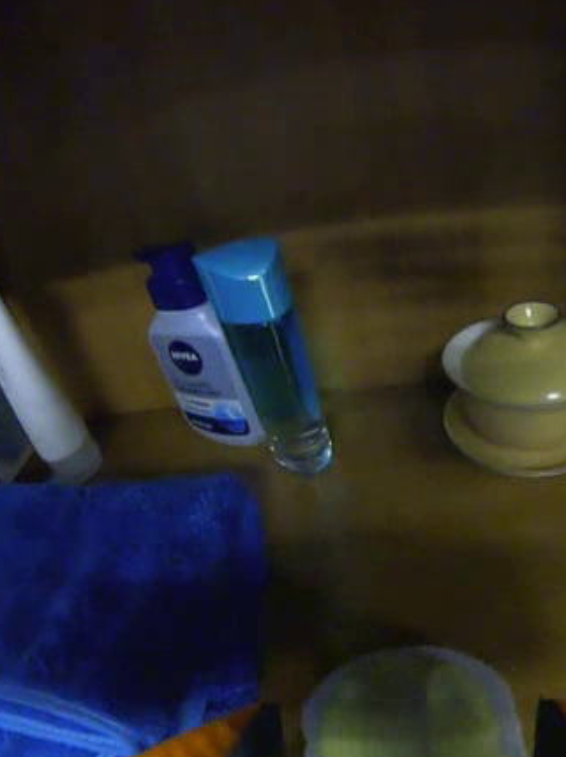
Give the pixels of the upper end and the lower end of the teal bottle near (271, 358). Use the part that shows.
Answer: (234, 241) and (313, 474)
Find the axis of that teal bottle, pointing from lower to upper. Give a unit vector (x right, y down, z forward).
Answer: [-0.23, -0.78, -0.59]
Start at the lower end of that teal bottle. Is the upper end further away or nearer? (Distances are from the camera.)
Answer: nearer
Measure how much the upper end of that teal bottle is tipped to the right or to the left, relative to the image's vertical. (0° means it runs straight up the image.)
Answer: 19 deg left
